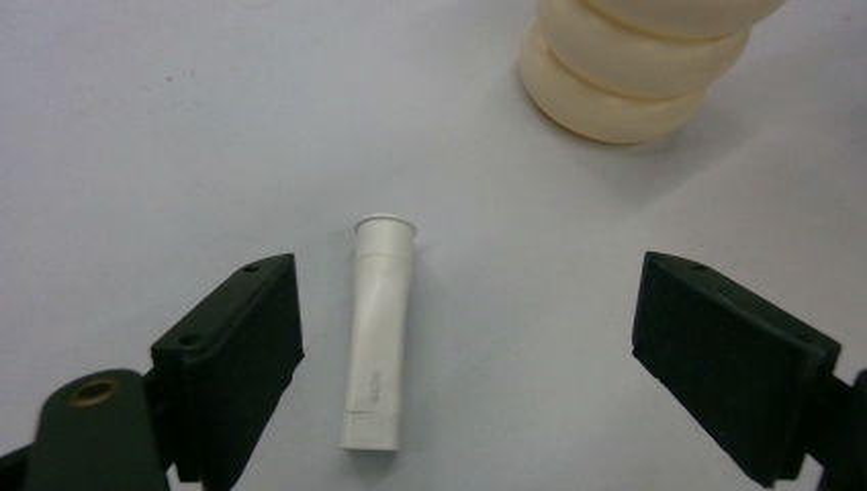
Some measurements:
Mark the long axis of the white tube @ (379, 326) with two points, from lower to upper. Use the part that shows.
(367, 449) and (390, 214)
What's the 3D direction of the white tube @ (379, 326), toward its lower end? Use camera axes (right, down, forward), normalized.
[-0.05, 0.90, -0.43]
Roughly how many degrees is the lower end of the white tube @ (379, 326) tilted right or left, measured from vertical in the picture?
6 degrees left.
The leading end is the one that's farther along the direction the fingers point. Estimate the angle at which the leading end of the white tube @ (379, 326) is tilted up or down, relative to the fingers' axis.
47 degrees up.
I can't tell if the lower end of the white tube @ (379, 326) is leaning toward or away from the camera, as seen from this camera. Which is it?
Toward.
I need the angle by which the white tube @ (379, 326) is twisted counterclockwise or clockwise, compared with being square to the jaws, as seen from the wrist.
4 degrees clockwise.
